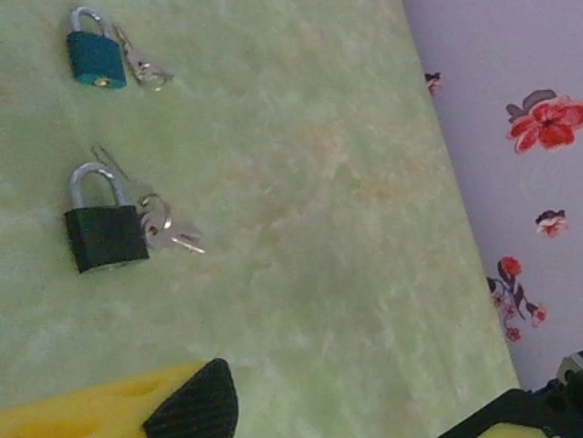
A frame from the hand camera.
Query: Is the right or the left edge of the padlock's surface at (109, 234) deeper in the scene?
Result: right
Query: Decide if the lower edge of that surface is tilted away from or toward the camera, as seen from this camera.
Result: toward
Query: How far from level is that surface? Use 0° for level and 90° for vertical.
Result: 2°
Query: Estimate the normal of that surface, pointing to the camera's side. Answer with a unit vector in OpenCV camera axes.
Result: [0.75, -0.31, -0.58]
